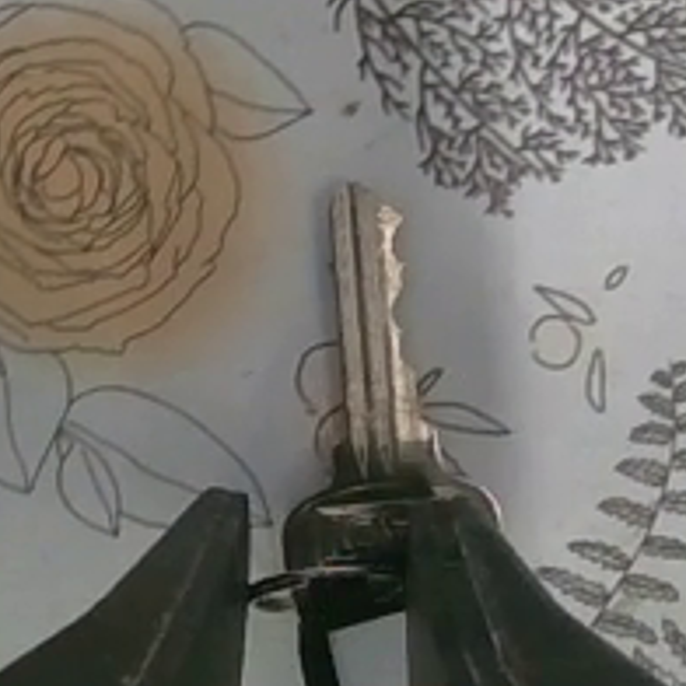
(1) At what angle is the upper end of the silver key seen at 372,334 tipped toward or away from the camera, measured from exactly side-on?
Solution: Toward by 5°
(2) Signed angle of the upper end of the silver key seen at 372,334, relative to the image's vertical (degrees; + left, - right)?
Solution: 6
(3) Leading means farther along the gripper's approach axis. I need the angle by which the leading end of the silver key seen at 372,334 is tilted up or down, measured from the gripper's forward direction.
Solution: Up by 46°
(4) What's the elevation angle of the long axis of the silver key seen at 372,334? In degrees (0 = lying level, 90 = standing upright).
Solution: 2°
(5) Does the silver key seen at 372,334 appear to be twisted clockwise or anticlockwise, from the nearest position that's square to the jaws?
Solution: Anticlockwise
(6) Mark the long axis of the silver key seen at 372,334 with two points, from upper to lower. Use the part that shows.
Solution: 357,185 and 387,482
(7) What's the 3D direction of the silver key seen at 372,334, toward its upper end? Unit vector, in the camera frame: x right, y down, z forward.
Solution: [-0.10, -0.99, -0.09]
